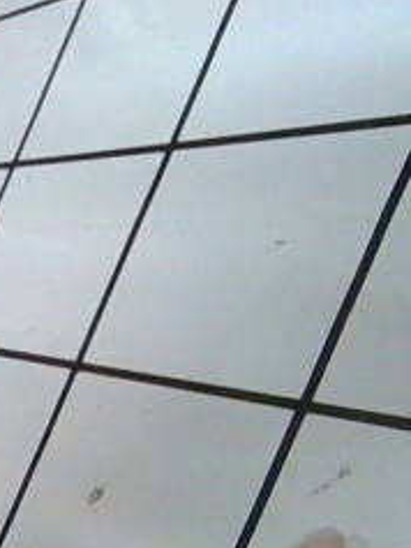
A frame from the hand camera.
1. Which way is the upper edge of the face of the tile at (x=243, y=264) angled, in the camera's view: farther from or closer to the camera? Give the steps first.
Normal (right, down, forward): (-0.58, -0.43, -0.70)
Result: Farther from the camera
